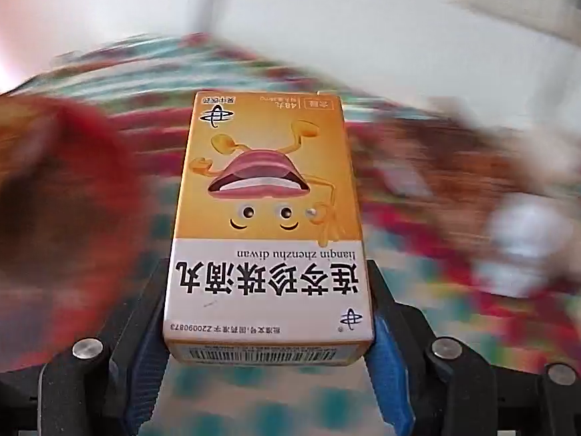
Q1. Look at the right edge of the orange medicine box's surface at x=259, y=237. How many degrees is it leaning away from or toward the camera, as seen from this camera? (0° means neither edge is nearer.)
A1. 0°

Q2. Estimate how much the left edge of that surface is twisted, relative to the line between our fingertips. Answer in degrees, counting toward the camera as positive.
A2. 0

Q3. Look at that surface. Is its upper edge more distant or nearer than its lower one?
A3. more distant

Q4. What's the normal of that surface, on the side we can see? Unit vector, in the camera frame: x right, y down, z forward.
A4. (0.06, -0.52, -0.85)

